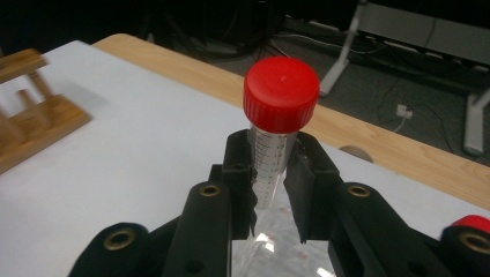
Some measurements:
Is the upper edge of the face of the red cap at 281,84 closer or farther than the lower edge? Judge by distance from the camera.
Farther
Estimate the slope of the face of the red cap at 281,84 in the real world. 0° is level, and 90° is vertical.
10 degrees
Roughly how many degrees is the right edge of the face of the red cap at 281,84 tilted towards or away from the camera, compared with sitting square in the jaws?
Away from the camera by 1 degree
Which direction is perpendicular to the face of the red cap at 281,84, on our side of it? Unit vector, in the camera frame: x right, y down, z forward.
(0.02, -0.52, -0.85)
